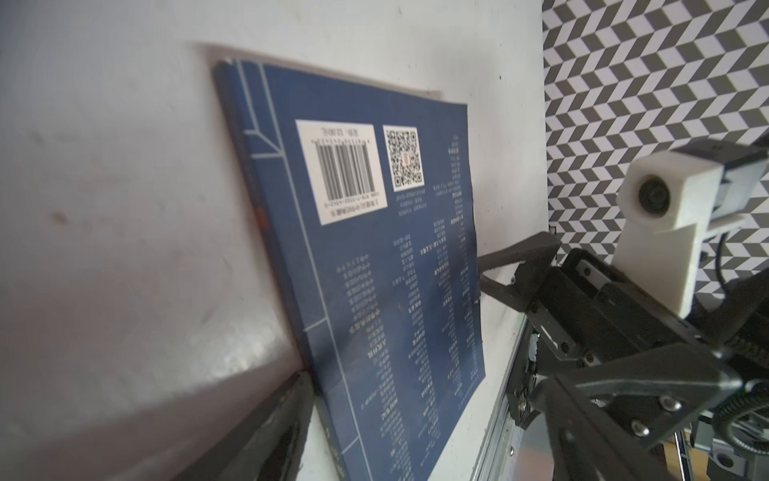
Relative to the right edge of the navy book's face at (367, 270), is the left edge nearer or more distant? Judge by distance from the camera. Nearer
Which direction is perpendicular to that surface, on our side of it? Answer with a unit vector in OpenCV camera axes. x=0.75, y=0.02, z=-0.66
